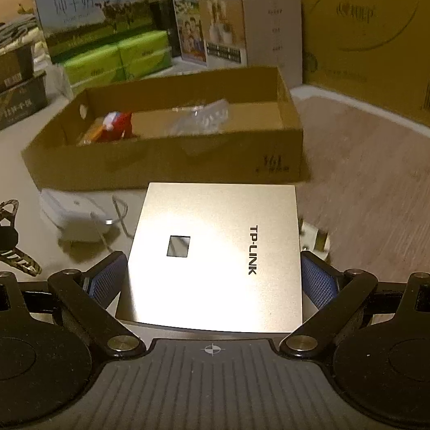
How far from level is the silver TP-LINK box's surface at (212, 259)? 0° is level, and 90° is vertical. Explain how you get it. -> Normal (right, down, forward): (-0.08, -0.55, -0.83)
Up: (-0.11, -0.71, -0.70)
Result: 12 degrees
